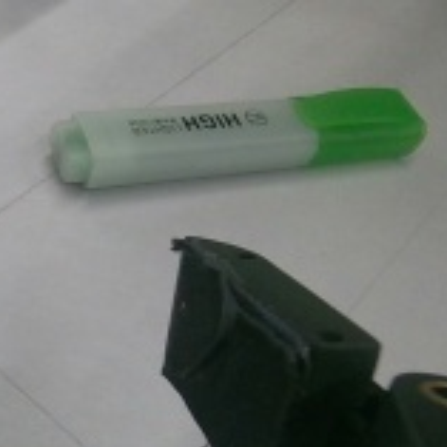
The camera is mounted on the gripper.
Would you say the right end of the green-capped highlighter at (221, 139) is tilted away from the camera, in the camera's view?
Yes.
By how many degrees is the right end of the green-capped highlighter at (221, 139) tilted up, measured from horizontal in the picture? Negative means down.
5
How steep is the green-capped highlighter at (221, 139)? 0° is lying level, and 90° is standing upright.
0 degrees.
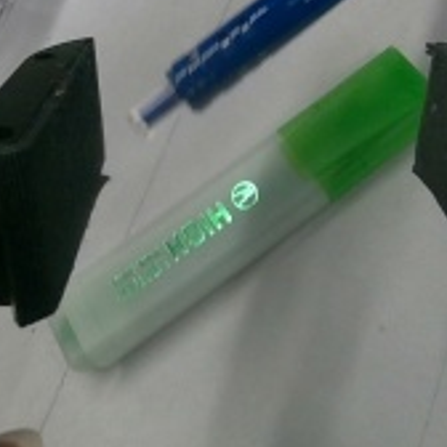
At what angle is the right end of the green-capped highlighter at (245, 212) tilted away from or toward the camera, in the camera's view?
Toward by 5 degrees.
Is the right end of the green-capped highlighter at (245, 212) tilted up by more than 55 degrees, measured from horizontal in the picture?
No.
